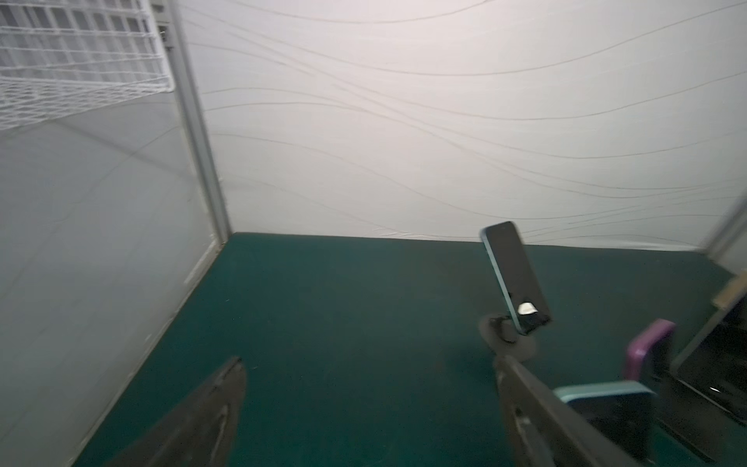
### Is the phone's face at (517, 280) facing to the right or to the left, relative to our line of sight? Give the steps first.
Normal (right, down, forward): x=0.34, y=-0.27, z=-0.90
Result: right

